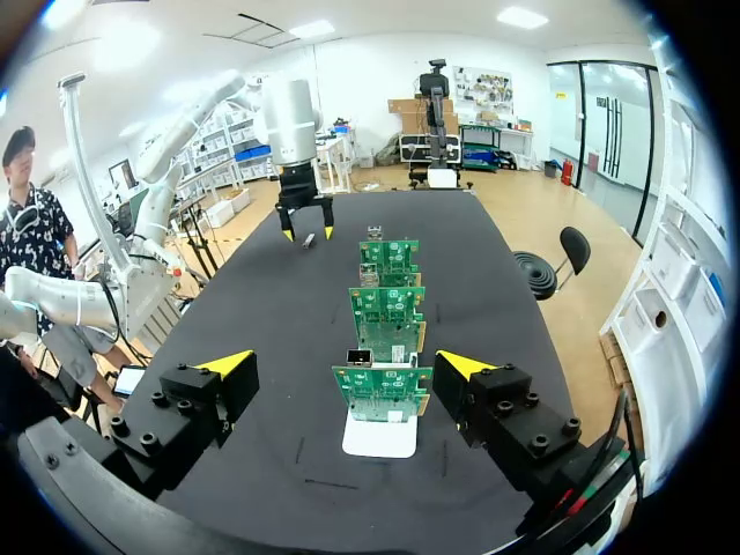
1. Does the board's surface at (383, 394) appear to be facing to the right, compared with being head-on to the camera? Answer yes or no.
No
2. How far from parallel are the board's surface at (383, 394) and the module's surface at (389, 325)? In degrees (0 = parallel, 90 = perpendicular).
2°
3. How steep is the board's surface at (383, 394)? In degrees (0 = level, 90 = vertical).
90°
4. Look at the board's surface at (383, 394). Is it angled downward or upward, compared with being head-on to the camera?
Down
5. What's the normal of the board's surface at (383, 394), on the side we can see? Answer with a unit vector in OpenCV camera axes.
(-0.10, 0.65, -0.76)
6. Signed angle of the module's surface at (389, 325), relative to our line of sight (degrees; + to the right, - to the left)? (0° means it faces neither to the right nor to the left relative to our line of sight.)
-7
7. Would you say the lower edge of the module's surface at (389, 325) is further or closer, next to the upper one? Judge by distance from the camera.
Further
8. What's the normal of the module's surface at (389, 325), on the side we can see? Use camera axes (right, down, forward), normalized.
(-0.13, 0.63, -0.76)
